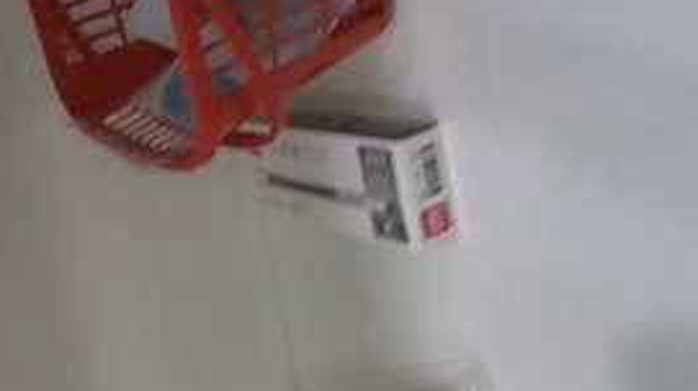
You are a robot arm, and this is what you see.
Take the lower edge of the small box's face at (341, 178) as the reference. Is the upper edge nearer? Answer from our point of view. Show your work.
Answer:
Normal (right, down, forward): (-0.79, 0.35, -0.51)
Result: Yes
